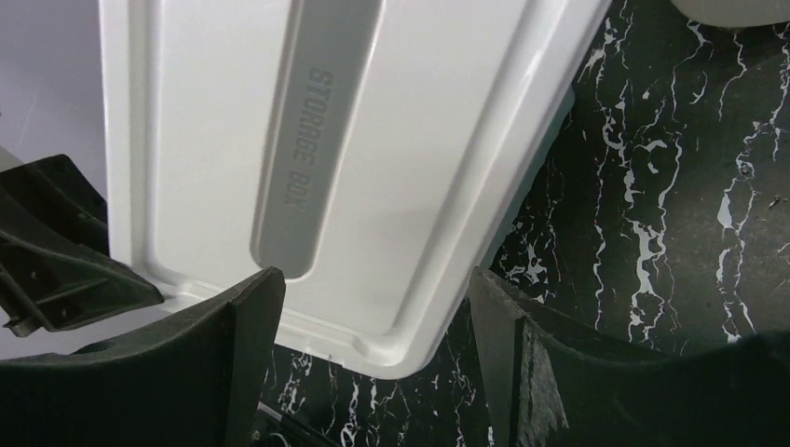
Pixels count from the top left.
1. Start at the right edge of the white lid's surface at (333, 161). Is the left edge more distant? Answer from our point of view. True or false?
true
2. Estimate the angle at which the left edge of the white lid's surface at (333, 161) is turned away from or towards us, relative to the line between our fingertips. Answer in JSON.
{"direction": "away", "degrees": 8}
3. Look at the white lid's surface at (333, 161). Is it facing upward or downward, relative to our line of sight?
down
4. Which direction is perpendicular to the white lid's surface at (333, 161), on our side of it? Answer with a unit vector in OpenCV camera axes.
x=-0.13, y=0.43, z=-0.89
